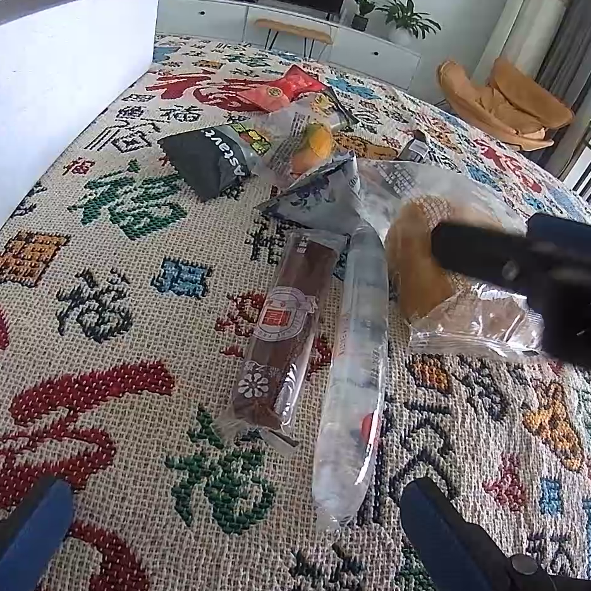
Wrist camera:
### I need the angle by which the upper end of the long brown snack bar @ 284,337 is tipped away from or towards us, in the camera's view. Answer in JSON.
{"direction": "away", "degrees": 44}

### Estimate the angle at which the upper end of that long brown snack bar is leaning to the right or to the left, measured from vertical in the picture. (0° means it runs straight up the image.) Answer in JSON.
{"direction": "right", "degrees": 17}

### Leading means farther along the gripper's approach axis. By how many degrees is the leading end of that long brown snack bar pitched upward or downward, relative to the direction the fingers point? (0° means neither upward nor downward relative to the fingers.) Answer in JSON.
{"direction": "up", "degrees": 40}

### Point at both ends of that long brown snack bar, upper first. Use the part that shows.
317,228 and 249,446

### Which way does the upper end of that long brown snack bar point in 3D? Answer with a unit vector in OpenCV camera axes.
(0.20, -0.66, 0.73)

